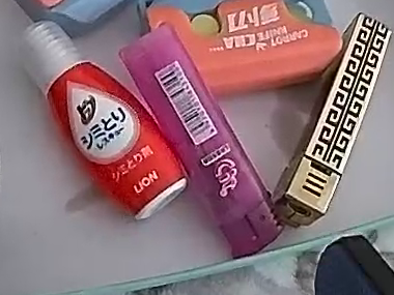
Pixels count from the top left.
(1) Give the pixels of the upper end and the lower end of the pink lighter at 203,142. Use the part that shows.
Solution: 143,36 and 262,248
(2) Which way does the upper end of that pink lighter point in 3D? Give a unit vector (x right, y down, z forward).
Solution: [-0.49, -0.86, -0.16]
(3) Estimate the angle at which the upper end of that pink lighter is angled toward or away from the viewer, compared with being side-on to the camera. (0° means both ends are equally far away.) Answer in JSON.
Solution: {"direction": "toward", "degrees": 9}
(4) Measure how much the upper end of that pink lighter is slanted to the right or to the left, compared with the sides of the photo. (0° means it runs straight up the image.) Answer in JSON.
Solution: {"direction": "left", "degrees": 29}
